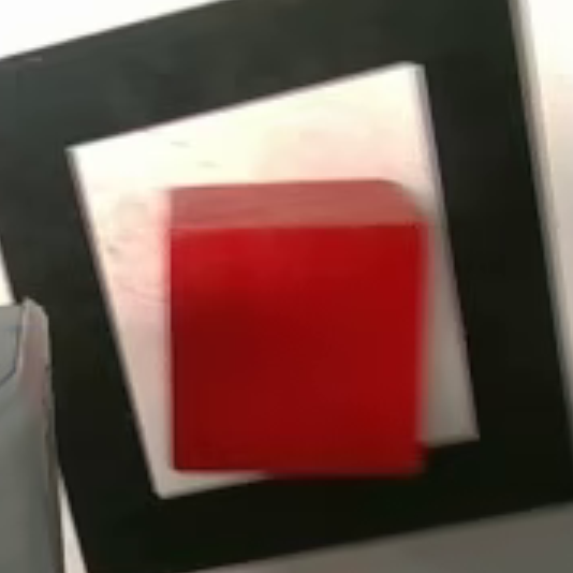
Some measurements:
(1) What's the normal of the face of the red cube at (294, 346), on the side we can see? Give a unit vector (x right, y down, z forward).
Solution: (0.07, 0.25, -0.97)
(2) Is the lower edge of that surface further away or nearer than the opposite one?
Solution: further away
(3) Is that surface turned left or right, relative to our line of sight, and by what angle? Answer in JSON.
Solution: {"direction": "right", "degrees": 4}
